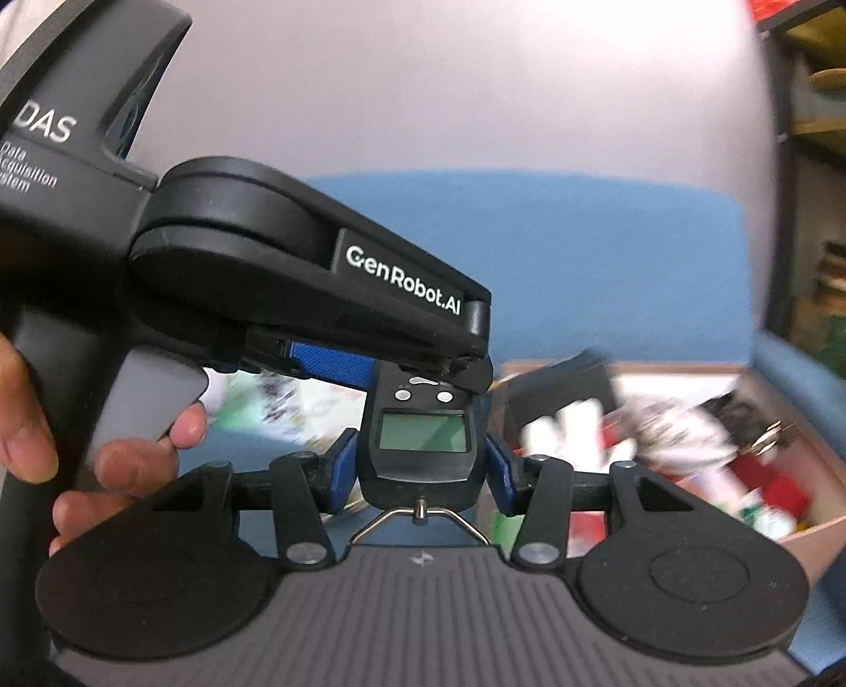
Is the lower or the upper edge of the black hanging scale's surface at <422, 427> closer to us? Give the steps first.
Normal (right, down, forward): [-0.01, -0.59, -0.81]
Result: the lower edge
